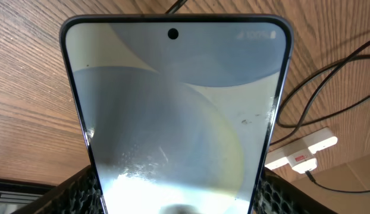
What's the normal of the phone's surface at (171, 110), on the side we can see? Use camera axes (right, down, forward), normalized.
(-0.04, 0.43, -0.90)
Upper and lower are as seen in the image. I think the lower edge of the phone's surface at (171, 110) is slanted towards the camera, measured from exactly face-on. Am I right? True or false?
False
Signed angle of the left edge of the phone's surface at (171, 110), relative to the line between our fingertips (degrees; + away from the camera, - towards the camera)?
3
